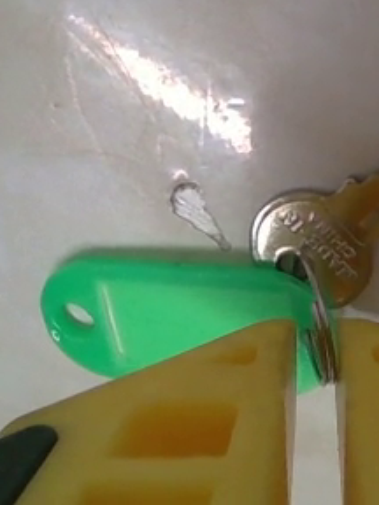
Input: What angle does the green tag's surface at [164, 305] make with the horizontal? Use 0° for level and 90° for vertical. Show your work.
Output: Normal (right, down, forward): x=-0.35, y=0.57, z=-0.75
Up: x=-0.34, y=0.52, z=-0.78
Result: 4 degrees
